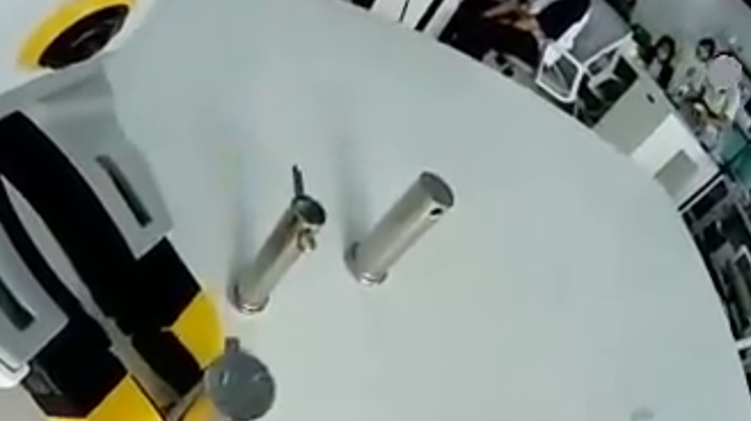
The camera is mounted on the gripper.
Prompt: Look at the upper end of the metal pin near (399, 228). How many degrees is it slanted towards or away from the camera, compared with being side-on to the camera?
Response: towards by 36°

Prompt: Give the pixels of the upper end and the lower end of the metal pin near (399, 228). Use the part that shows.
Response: (444, 180) and (354, 276)

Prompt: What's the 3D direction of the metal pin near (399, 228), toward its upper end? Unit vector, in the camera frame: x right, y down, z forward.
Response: [0.53, -0.61, -0.59]

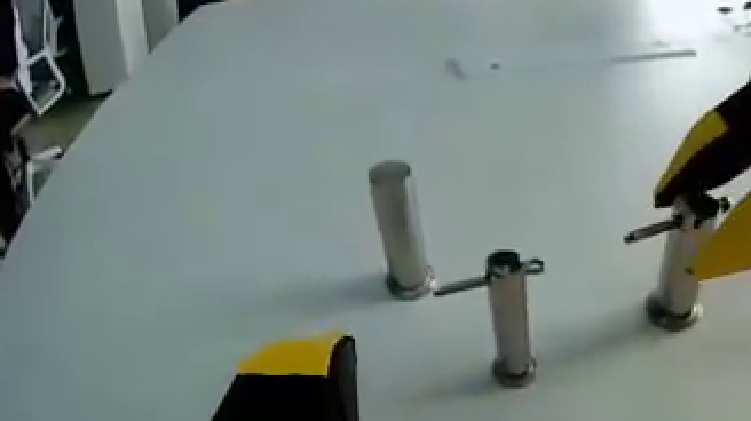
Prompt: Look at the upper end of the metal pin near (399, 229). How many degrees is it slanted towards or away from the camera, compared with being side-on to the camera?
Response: towards by 38°

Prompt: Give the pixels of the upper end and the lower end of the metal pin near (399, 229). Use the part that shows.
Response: (387, 161) and (414, 297)

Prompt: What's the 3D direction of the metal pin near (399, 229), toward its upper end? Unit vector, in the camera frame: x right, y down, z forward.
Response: [-0.16, -0.81, -0.57]

